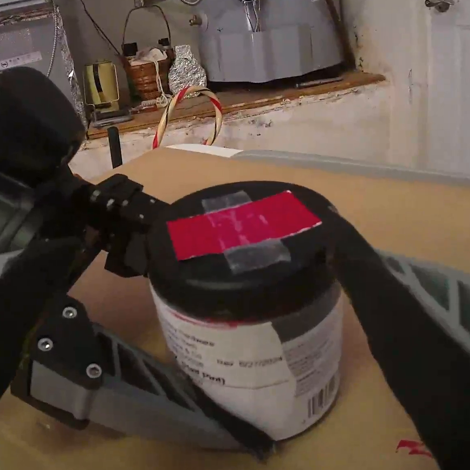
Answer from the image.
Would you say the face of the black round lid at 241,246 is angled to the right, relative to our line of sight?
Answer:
no
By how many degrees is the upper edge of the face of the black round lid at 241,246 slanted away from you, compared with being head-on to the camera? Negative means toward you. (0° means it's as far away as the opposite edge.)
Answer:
54
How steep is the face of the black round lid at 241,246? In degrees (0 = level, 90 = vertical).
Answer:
2 degrees
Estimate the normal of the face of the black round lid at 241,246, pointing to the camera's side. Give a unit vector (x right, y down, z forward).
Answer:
[-0.10, -0.82, -0.56]
